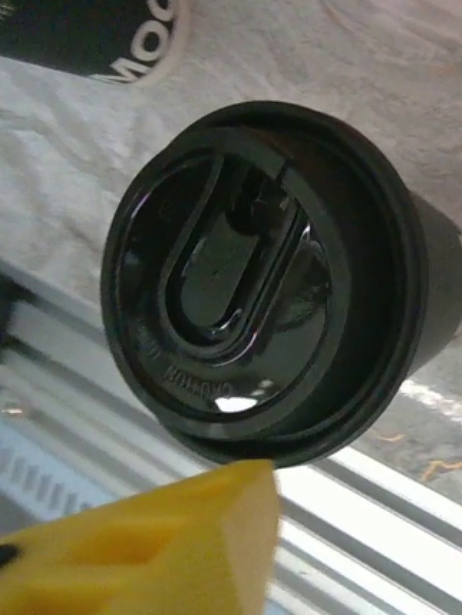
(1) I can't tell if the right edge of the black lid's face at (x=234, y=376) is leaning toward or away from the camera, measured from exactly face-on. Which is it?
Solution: toward
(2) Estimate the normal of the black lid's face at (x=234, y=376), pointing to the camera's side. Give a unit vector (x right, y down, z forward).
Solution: x=-0.64, y=0.01, z=-0.77
